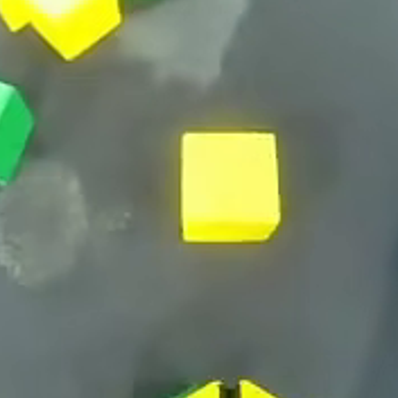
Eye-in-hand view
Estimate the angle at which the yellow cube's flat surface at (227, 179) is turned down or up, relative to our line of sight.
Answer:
18 degrees up.
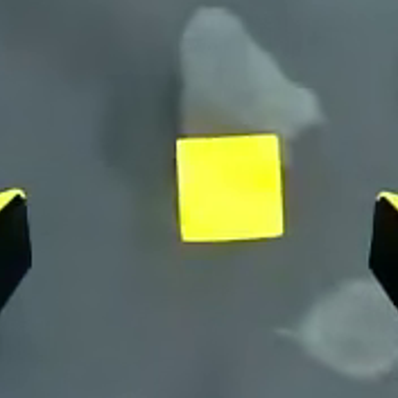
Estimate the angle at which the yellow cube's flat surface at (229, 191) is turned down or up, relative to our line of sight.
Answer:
11 degrees down.
